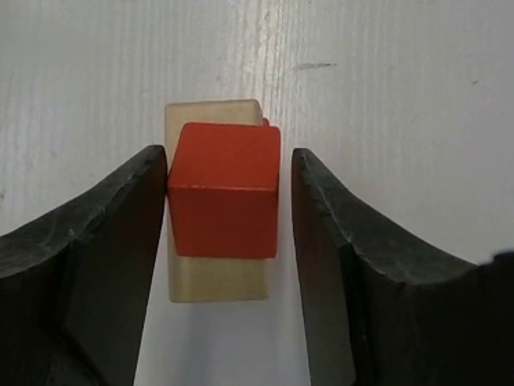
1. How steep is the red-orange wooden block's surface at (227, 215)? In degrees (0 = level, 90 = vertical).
35°
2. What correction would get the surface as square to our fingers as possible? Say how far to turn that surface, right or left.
Turn it 4° right
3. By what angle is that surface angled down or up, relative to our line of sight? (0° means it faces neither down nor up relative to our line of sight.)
38° down
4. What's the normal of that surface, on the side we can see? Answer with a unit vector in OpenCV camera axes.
x=-0.05, y=0.58, z=-0.81
